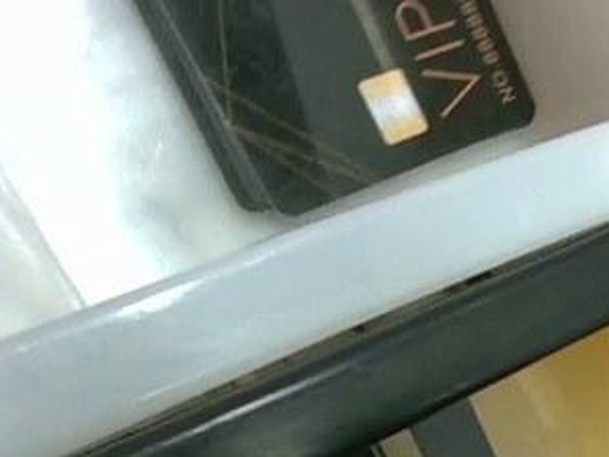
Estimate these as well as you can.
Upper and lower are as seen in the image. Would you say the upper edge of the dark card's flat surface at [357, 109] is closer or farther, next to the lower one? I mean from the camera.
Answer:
farther
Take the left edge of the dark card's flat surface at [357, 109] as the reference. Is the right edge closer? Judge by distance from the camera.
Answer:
nope
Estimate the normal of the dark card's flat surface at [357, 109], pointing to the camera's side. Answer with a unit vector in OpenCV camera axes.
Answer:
[0.19, -0.16, -0.97]
